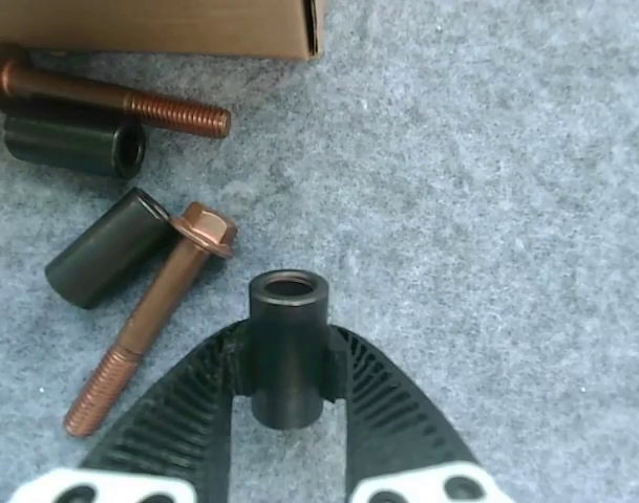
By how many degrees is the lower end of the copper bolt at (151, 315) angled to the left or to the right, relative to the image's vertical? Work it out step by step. Ends: lower (72, 435); upper (218, 212)
Result: 33 deg to the left
